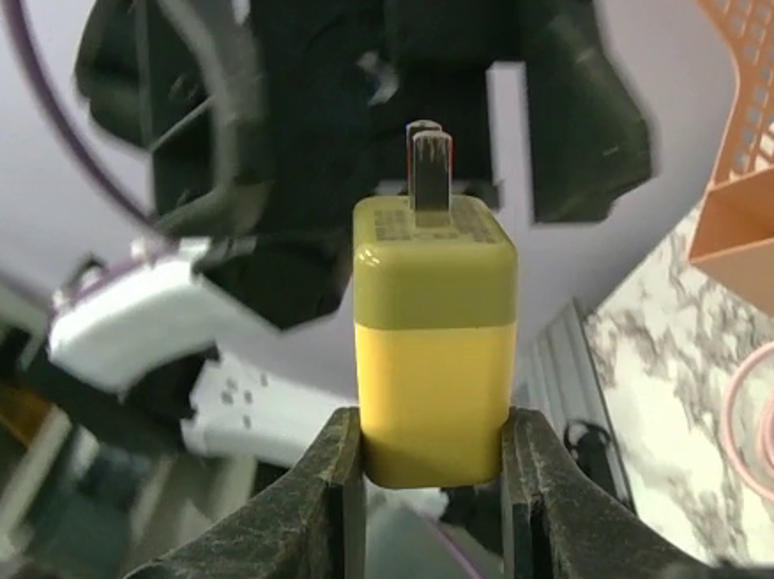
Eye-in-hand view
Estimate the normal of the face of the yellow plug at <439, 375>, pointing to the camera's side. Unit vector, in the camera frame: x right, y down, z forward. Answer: x=0.02, y=0.33, z=-0.94
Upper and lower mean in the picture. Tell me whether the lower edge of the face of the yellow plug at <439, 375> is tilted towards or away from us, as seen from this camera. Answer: Away
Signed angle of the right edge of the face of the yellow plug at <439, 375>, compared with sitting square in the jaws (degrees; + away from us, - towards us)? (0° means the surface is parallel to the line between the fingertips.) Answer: 7
